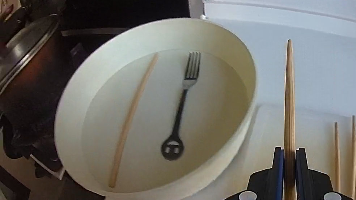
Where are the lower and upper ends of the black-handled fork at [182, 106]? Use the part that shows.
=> [170, 160] and [198, 52]
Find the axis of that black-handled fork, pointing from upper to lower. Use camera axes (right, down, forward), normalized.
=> x=-0.23, y=0.77, z=-0.59
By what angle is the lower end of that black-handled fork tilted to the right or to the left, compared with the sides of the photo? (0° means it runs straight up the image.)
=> 15 deg left.
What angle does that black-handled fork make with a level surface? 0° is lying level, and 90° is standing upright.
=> 1 deg.
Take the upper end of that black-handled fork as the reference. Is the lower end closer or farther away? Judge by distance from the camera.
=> Closer.
